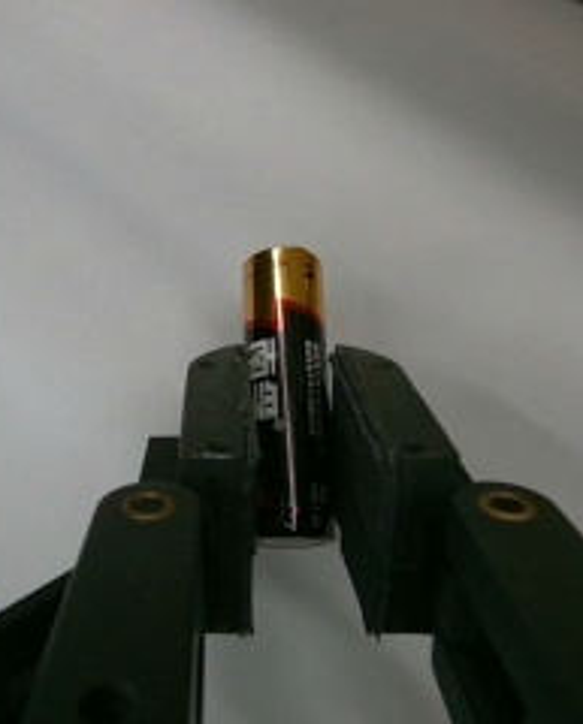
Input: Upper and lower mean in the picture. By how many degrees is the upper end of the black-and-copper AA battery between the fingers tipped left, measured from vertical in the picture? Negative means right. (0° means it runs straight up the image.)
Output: 2
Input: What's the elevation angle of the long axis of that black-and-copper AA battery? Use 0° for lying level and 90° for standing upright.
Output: 10 degrees.
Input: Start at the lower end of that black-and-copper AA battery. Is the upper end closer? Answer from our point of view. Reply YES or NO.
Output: NO
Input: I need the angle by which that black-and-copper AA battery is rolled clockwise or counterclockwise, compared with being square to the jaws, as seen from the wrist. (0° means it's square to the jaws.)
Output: Counterclockwise by 1 degree.
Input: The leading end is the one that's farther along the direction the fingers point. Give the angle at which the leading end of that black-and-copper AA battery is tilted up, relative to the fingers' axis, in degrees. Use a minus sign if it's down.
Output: 57
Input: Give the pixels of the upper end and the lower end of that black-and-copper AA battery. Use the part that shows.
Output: (283, 248) and (291, 544)
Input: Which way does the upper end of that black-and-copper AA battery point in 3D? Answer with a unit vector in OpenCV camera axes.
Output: [-0.03, -0.96, 0.26]
